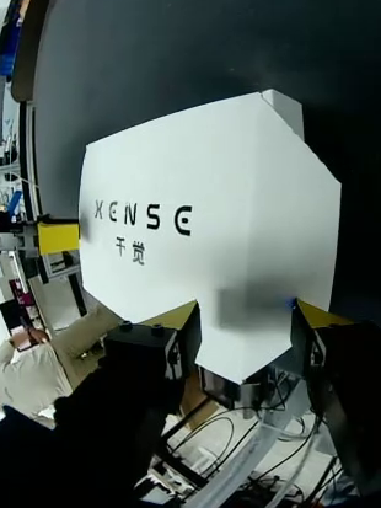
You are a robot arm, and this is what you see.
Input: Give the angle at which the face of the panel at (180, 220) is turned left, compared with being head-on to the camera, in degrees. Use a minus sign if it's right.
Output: 47
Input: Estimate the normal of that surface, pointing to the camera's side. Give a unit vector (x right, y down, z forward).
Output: x=-0.71, y=0.13, z=-0.69
